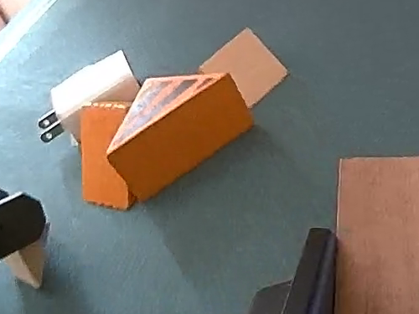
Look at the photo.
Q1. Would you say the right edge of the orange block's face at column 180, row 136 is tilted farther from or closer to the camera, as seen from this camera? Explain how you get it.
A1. Normal (right, down, forward): x=0.34, y=0.53, z=-0.77
Result: Farther

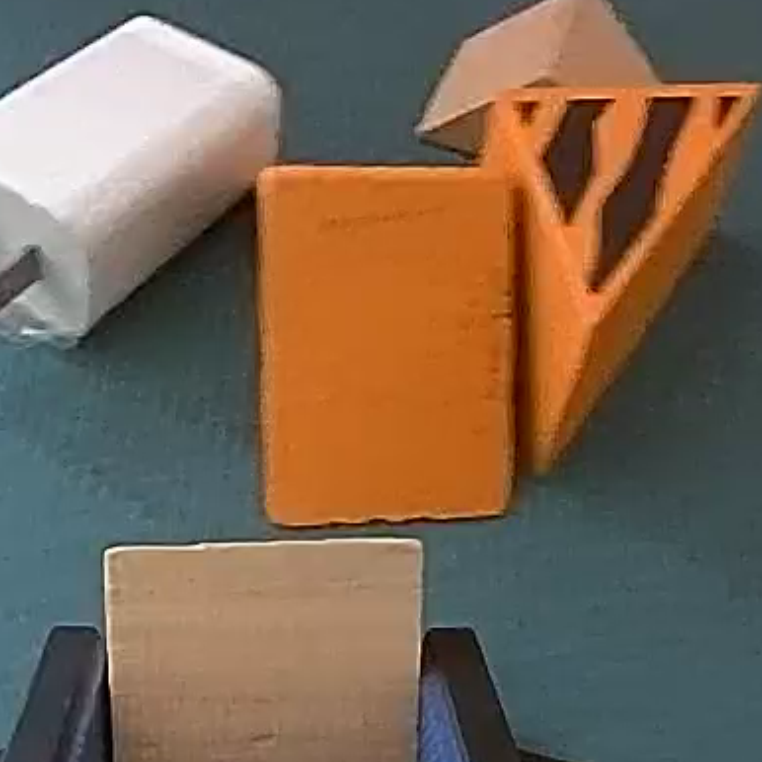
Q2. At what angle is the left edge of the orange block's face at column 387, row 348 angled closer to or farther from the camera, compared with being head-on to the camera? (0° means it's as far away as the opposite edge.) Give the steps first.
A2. Normal (right, down, forward): x=0.07, y=0.13, z=-0.99
Result: Closer by 5 degrees

